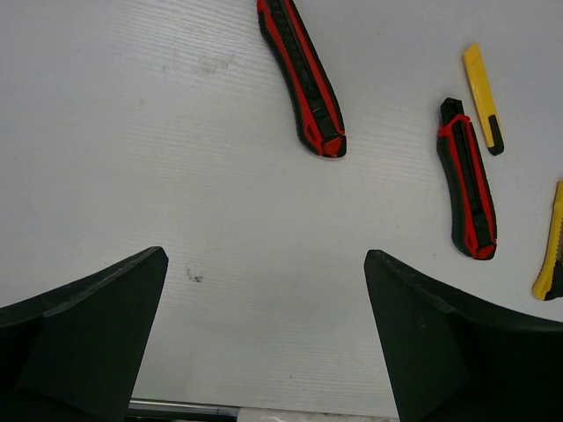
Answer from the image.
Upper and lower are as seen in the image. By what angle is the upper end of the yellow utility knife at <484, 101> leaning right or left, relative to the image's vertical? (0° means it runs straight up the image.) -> 15° left
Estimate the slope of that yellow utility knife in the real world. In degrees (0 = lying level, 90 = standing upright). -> 1°
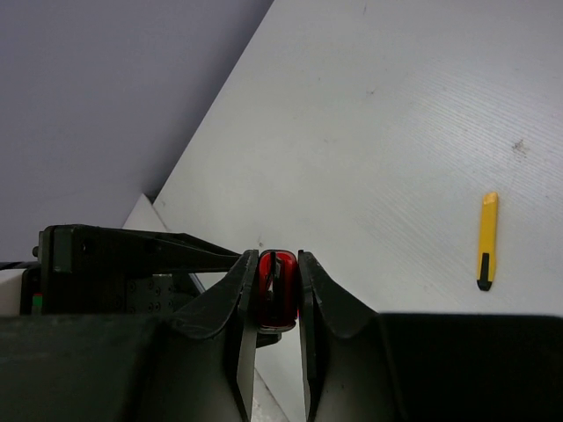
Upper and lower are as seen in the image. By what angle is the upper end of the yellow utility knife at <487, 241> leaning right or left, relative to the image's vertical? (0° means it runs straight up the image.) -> 4° right
